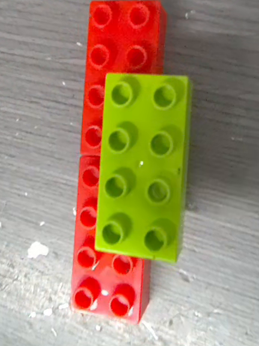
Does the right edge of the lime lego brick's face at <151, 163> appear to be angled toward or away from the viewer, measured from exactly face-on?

Toward

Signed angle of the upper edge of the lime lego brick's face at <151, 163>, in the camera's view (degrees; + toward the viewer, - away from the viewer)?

4

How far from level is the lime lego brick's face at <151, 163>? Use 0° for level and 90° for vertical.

2°

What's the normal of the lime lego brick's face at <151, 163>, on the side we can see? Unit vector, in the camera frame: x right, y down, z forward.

x=-0.23, y=0.10, z=-0.97

